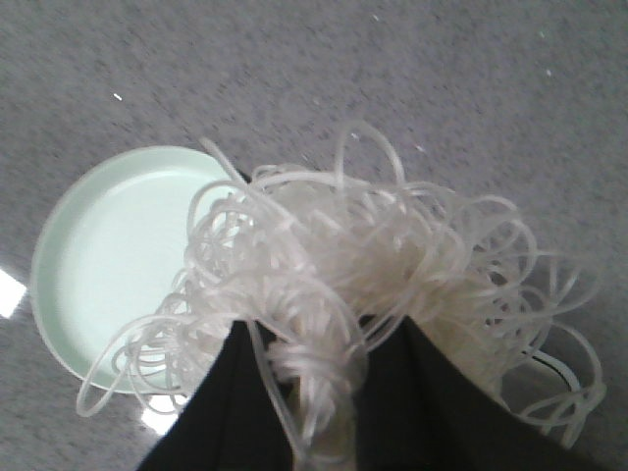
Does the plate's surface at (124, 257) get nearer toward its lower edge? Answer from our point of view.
Yep
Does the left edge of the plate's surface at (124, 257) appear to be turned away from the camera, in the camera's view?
Yep
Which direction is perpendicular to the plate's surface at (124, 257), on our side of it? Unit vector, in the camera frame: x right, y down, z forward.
(-0.12, -0.30, -0.95)
